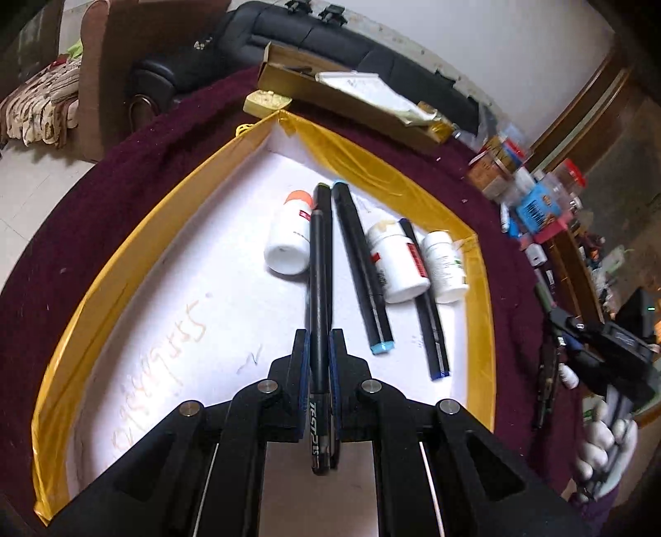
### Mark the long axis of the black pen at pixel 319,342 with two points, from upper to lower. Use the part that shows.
317,209 and 322,474

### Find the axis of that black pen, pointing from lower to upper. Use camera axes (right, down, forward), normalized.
[-0.05, -0.81, 0.59]

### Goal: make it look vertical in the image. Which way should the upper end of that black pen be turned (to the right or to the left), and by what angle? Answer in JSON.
{"turn": "right", "degrees": 1}

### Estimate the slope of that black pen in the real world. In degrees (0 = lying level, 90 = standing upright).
5 deg

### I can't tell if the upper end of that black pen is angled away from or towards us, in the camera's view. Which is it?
away

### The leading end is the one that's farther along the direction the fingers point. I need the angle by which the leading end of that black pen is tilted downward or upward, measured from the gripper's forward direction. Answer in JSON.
{"direction": "up", "degrees": 39}

